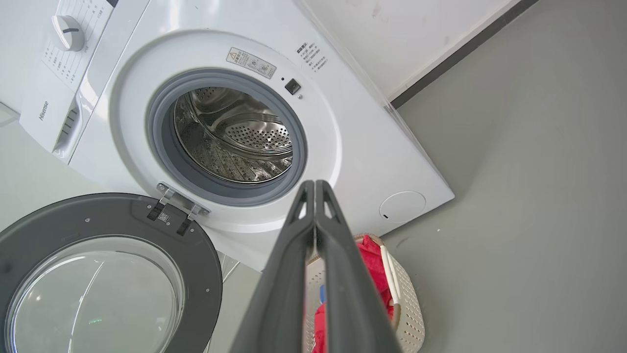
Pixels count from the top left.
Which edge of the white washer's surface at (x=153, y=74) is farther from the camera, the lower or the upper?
Lower
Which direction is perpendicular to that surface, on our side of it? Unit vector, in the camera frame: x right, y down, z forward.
[-0.04, 0.64, -0.76]
